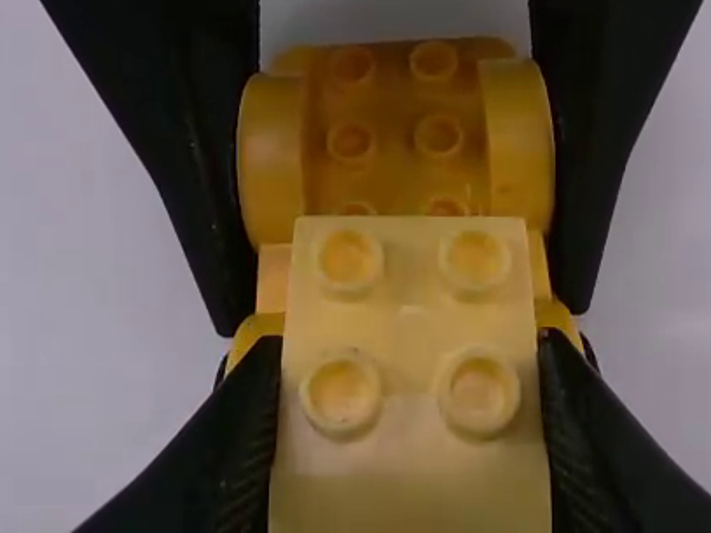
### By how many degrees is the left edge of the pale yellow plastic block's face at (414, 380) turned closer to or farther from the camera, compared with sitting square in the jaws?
Closer by 1 degree.

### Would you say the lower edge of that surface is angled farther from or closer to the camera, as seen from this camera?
Closer.

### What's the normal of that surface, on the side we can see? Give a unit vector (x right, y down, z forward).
x=-0.06, y=-0.35, z=-0.94

